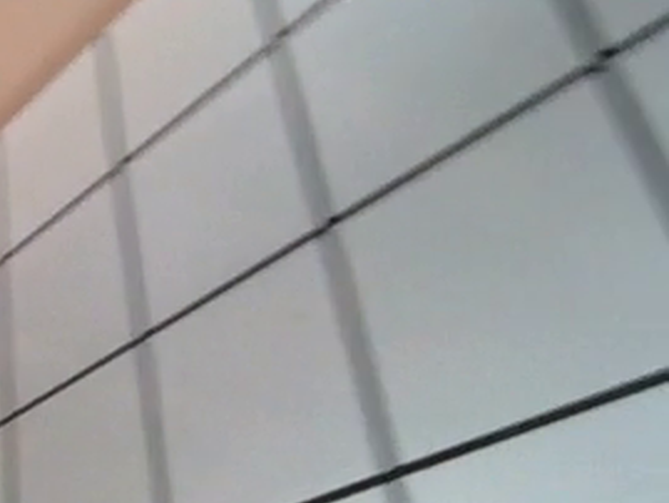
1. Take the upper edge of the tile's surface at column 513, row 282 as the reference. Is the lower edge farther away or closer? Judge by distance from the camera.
Closer
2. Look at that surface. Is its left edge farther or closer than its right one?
Farther
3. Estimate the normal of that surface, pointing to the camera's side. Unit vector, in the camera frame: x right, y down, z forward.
x=-0.61, y=-0.32, z=-0.72
